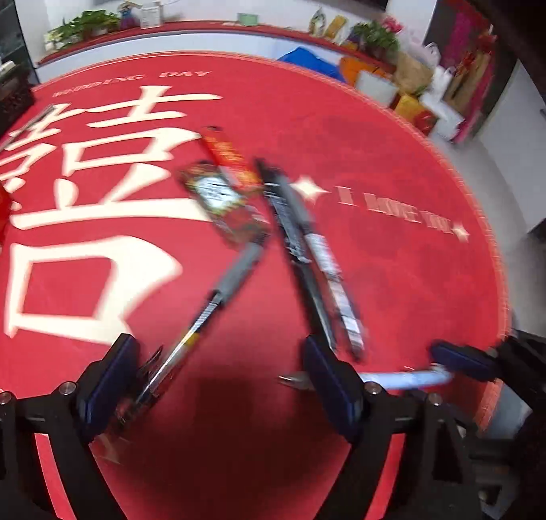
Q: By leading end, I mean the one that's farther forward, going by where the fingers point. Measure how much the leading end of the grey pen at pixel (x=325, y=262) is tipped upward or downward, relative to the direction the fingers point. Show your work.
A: Ends: upper (x=277, y=172); lower (x=363, y=358)
Axis, lower to upper (right, down, forward): (-0.38, -0.88, 0.29)
Fingers: (-0.22, -0.21, 0.95)
Result: 55° upward
